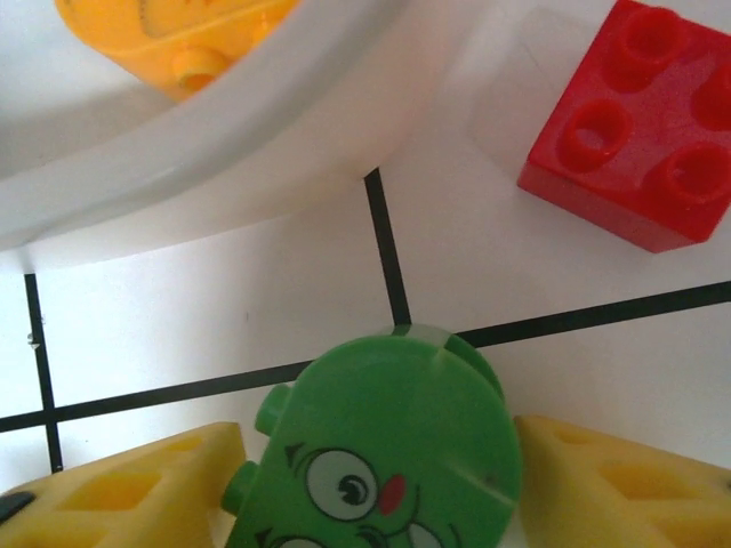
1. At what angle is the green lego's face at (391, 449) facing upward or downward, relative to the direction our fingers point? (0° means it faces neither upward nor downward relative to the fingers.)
35° up
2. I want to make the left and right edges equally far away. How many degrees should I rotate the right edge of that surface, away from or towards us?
Turn it 1° away from us
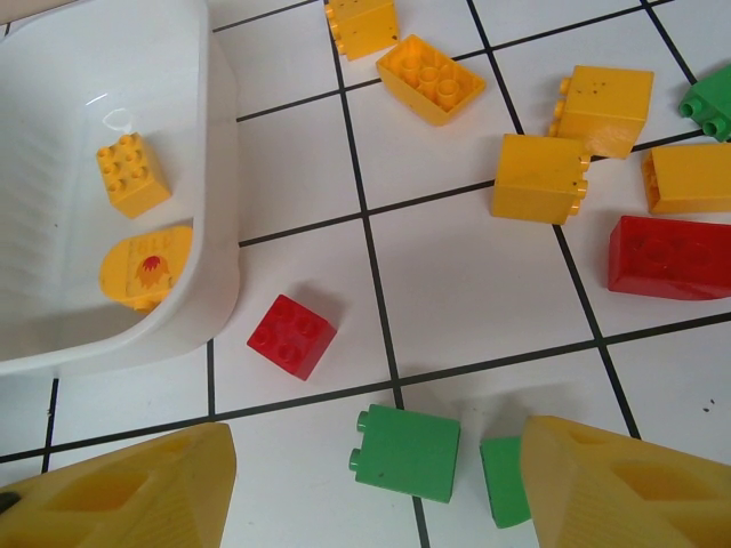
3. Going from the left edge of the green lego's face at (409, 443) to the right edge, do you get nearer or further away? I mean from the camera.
Nearer
